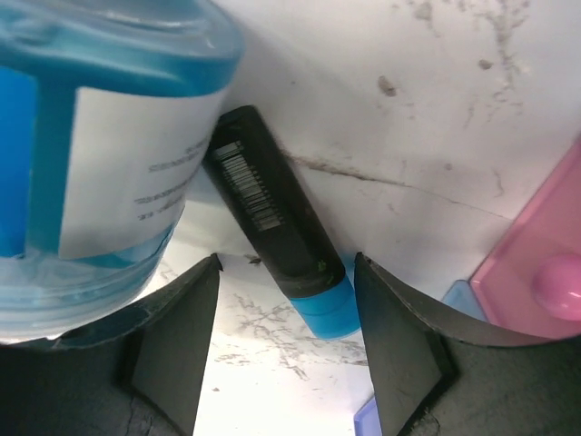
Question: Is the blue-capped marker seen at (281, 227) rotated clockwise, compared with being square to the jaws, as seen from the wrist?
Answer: nope

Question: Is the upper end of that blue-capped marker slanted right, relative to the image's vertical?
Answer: nope

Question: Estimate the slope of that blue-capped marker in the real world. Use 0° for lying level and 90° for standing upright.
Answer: 5 degrees

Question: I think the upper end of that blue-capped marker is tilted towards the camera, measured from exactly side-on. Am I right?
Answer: yep

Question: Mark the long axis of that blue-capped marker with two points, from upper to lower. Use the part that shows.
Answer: (217, 119) and (346, 336)

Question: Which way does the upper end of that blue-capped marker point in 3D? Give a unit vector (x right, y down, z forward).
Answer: x=-0.43, y=-0.76, z=-0.48

